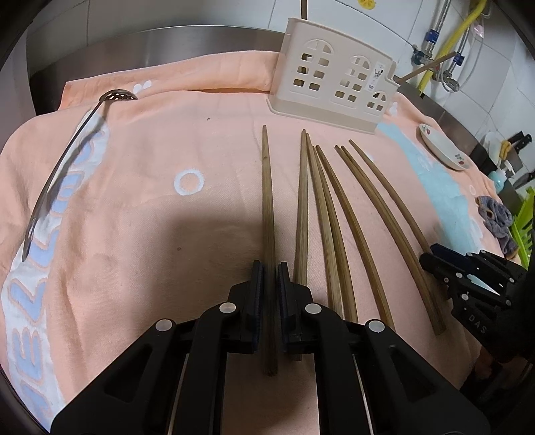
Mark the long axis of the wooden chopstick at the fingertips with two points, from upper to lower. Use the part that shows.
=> [265, 124] and [271, 375]
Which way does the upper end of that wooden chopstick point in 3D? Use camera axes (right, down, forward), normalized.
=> (-0.02, -0.82, 0.58)
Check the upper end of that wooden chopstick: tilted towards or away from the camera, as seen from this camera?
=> Away from the camera.
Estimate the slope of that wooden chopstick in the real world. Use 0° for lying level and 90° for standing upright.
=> 1°.
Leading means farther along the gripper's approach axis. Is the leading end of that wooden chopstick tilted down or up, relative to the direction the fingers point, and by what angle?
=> Up by 39°.
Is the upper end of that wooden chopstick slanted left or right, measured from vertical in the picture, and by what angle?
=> Left by 1°.
